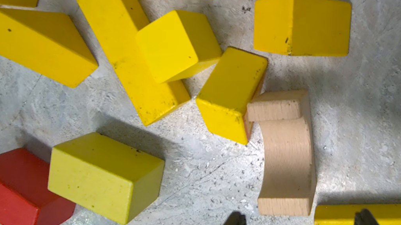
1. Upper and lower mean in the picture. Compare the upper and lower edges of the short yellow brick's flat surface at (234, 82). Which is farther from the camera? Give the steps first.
Normal (right, down, forward): (-0.25, -0.43, -0.87)
Result: the upper edge
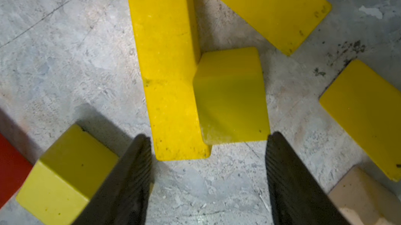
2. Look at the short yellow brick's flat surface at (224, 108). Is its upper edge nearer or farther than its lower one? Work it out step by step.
Normal (right, down, forward): (-0.15, 0.48, -0.86)
Result: nearer
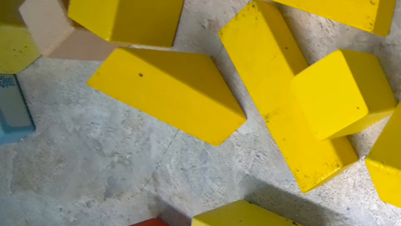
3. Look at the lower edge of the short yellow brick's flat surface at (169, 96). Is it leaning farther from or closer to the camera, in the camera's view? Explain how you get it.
Normal (right, down, forward): (-0.25, 0.59, -0.77)
Result: farther from the camera
